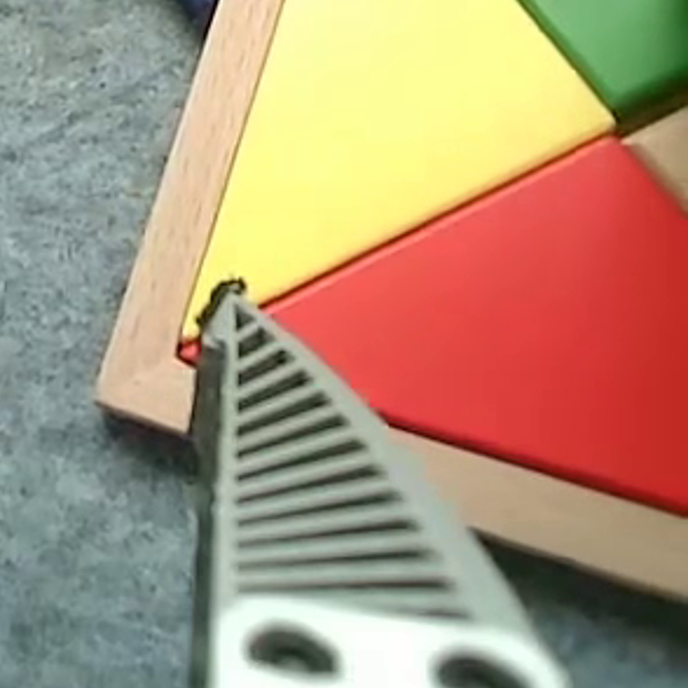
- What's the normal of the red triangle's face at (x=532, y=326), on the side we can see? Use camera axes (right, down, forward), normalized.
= [0.08, -0.20, -0.98]
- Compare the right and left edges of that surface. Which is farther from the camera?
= right
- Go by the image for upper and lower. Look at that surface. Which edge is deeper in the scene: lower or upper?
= upper
